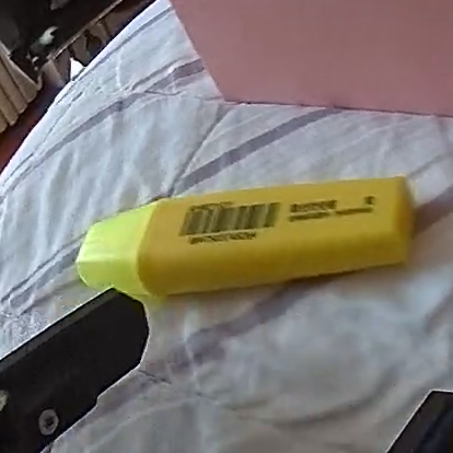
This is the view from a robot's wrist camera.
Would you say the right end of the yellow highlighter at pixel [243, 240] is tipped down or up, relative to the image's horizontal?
Up

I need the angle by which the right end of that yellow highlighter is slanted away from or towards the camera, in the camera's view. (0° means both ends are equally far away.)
Towards by 31°

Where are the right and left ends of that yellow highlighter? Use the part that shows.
[414, 215] and [77, 266]

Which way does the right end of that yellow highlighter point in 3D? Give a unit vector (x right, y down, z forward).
(0.86, -0.12, -0.50)

